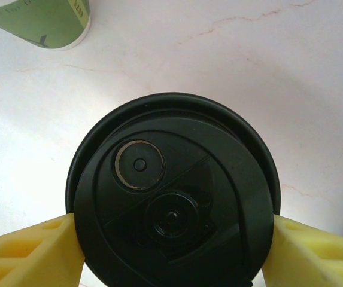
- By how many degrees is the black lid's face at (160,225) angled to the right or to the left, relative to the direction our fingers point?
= 4 degrees left
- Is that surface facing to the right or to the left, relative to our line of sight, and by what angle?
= 7 degrees left
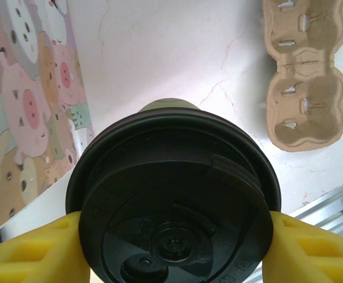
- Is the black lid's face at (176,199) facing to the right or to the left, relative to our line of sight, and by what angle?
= 2 degrees right
